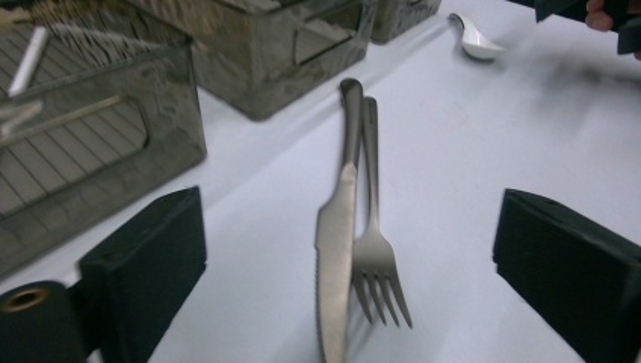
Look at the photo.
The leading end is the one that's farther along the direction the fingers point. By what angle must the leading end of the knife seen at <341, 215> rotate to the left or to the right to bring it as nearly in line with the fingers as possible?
Turn it to the left by 10°
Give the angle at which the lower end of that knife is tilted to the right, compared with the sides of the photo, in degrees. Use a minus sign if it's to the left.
-8
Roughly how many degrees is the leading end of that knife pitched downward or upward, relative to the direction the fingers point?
Upward by 32°
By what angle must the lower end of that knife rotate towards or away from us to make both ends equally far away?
Turn it away from us by 42°
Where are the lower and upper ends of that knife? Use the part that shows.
<322, 361> and <359, 80>
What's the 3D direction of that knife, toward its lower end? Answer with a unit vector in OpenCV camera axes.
(-0.15, 0.75, -0.65)
